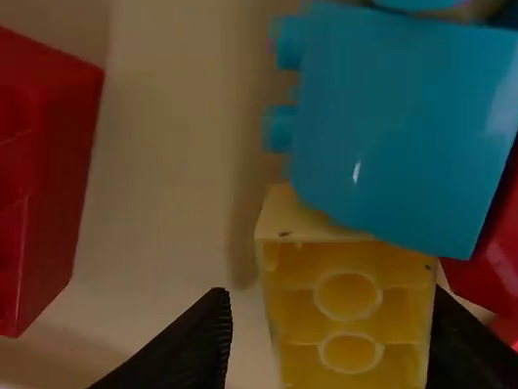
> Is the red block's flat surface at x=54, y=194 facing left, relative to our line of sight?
No.
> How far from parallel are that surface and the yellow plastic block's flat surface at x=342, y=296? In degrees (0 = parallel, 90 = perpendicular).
89°.
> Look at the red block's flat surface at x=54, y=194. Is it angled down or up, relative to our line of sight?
Down.
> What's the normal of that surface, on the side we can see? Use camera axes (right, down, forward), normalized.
x=0.93, y=0.37, z=-0.01
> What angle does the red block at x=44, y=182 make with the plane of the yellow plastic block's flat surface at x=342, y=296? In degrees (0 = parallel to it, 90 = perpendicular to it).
1°.
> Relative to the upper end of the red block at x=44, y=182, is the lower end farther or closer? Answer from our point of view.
Farther.
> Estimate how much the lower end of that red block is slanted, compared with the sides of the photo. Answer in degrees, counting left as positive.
4
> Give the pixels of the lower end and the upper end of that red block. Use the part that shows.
x=34, y=333 and x=53, y=38
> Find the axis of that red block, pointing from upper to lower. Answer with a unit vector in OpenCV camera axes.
x=-0.28, y=0.81, z=0.52
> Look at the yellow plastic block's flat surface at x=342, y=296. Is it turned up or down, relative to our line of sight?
Down.
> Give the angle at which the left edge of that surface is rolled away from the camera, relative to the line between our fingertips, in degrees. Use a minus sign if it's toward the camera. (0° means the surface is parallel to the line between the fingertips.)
4
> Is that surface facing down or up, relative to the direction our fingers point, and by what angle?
3° up.
